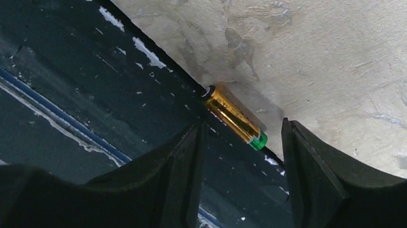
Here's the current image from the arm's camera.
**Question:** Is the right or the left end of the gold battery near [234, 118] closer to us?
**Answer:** Left.

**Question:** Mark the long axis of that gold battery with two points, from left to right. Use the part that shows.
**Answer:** [205, 90] and [263, 146]

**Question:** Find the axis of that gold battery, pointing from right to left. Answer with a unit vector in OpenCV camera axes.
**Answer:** (-0.70, -0.64, -0.30)

